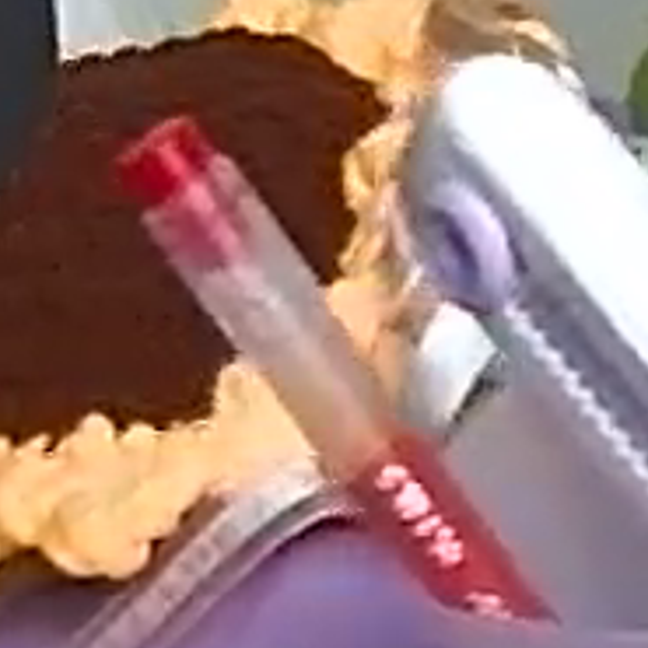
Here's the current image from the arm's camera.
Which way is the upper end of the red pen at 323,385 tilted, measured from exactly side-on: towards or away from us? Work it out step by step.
Ends: upper 142,133; lower 511,635
Axis, lower to upper (right, down, forward): [-0.58, -0.77, -0.27]
Result: towards us

